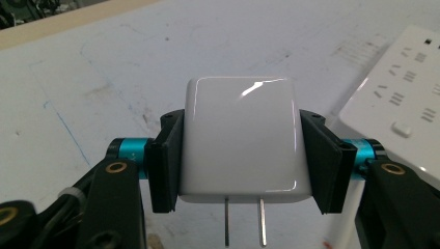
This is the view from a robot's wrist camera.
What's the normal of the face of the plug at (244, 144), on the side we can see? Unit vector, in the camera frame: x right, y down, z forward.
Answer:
x=-0.03, y=-0.41, z=-0.91
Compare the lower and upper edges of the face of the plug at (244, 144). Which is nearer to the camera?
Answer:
The lower edge
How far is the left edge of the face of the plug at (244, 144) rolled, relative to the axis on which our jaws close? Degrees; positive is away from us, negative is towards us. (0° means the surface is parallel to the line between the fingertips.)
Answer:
2
